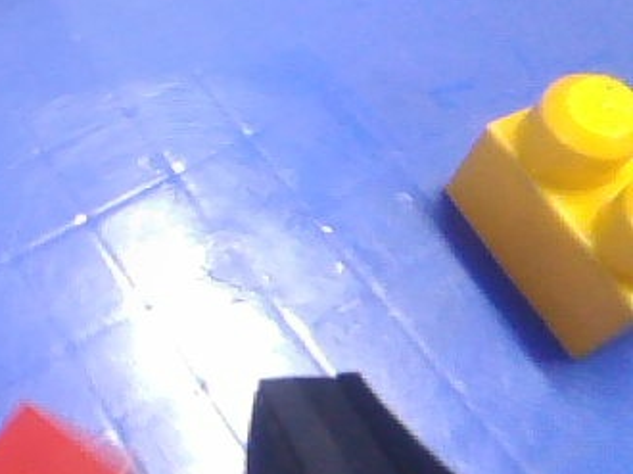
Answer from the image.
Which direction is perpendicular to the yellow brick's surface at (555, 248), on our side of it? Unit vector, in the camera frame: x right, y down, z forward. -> x=-0.77, y=0.38, z=-0.51
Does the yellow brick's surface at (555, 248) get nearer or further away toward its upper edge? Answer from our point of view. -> Nearer.
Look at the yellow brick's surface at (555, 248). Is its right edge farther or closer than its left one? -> Closer.
